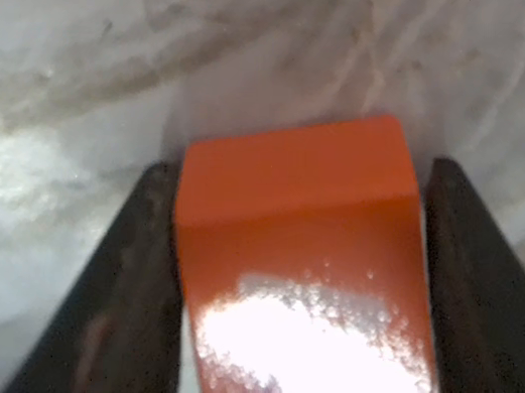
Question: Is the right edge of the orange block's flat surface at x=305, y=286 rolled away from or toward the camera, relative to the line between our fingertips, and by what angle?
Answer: 3° away from the camera.

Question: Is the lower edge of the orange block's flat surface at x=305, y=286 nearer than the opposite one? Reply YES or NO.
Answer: NO

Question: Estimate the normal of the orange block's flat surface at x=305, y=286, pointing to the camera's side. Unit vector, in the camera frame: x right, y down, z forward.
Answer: x=-0.01, y=0.54, z=-0.84

